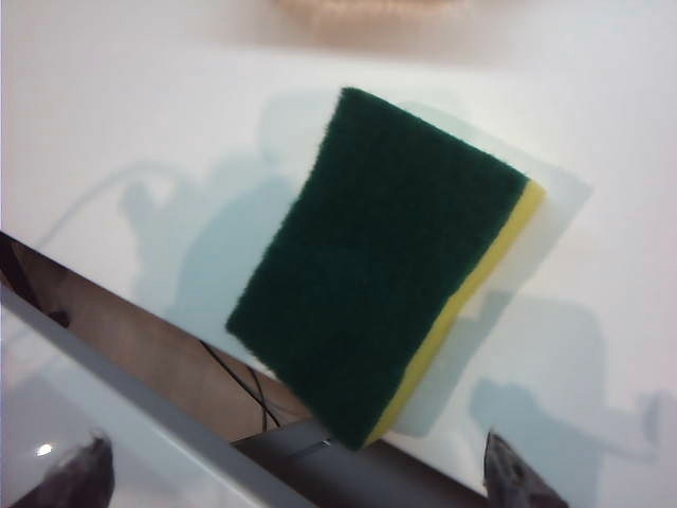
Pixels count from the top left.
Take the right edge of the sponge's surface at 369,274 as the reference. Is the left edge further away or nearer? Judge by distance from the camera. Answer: Further away
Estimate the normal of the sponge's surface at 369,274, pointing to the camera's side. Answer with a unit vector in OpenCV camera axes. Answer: x=-0.52, y=-0.03, z=-0.86
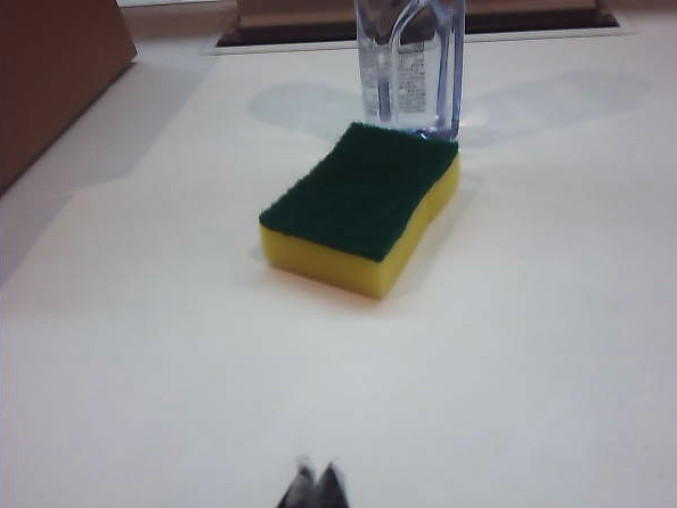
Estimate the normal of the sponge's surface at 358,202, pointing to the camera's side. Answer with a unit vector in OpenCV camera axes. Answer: x=-0.09, y=-0.72, z=-0.69
